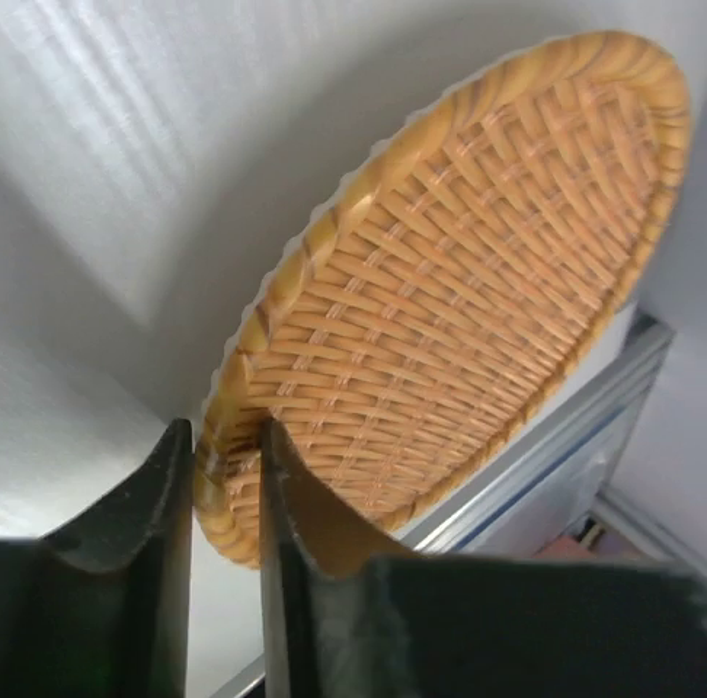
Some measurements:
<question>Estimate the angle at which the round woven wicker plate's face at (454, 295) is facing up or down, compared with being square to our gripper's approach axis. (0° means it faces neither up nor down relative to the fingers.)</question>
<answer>up by 9 deg</answer>
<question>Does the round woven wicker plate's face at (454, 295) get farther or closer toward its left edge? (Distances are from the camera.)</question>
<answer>closer</answer>
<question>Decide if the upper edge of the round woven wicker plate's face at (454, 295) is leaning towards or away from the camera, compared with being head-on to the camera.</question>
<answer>towards the camera</answer>
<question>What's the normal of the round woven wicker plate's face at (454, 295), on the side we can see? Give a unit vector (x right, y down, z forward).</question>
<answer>[0.60, 0.58, -0.56]</answer>
